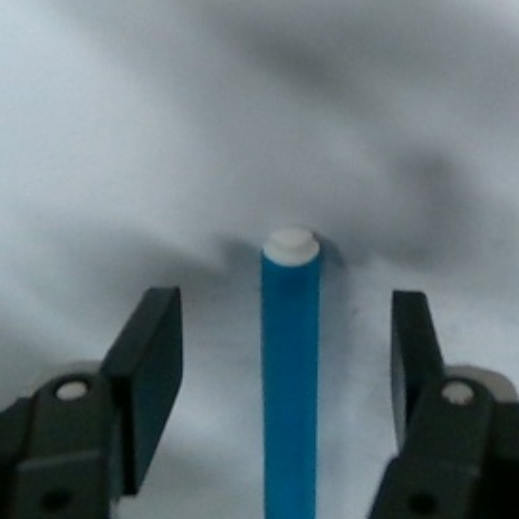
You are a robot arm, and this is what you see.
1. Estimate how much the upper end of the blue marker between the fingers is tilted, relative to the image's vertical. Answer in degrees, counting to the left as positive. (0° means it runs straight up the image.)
0
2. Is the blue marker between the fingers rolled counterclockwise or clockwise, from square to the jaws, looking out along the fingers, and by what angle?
2 degrees CW
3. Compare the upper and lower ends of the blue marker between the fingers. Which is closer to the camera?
Upper
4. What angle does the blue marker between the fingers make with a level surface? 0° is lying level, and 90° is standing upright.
0 degrees
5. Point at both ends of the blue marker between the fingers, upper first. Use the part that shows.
(x=290, y=229) and (x=290, y=518)
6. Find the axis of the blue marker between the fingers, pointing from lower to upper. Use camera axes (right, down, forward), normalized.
[-0.02, -0.89, -0.45]
